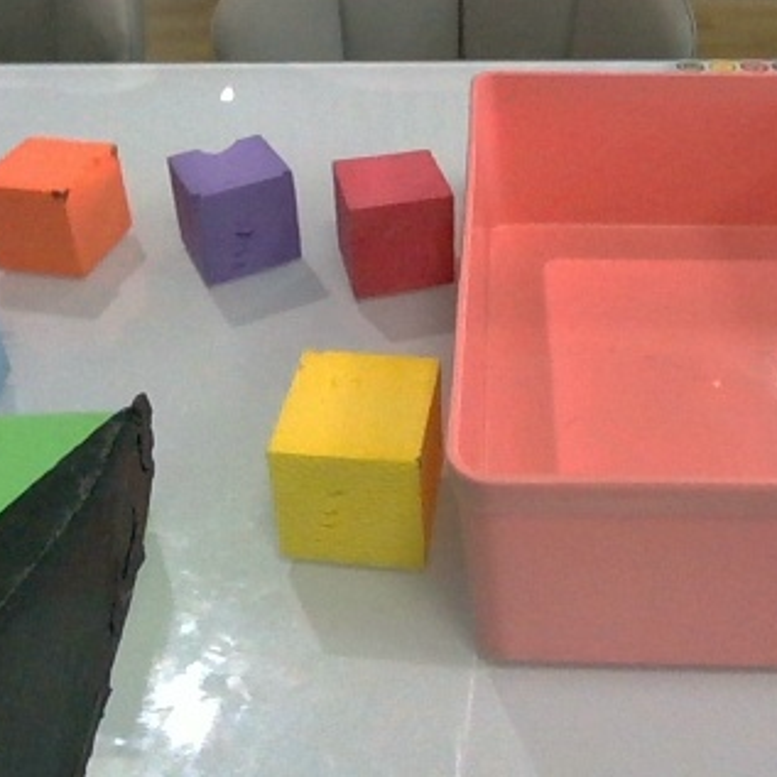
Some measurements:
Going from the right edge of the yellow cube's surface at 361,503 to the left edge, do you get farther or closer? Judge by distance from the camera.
Farther
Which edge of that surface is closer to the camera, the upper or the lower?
Upper
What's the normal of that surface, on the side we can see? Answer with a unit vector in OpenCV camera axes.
(-0.14, 0.68, -0.72)
